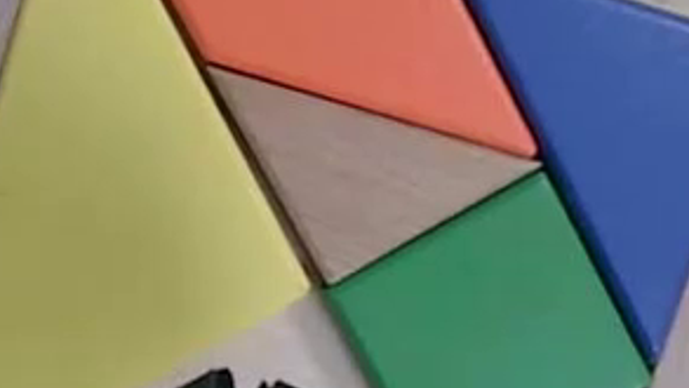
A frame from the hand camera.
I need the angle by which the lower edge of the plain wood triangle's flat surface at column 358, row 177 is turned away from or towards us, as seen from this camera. 3° towards
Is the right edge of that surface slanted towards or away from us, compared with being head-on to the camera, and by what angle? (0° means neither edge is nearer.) 6° away
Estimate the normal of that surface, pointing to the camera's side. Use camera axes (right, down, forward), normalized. [0.09, -0.03, -1.00]
